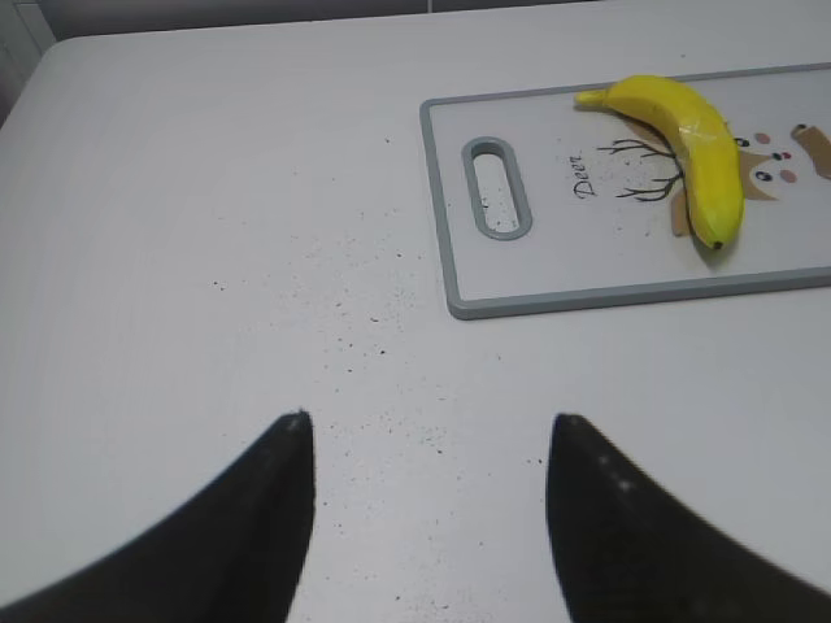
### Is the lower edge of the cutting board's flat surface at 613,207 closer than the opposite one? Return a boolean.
true

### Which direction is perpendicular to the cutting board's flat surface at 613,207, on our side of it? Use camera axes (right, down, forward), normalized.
(-0.05, -0.59, -0.80)

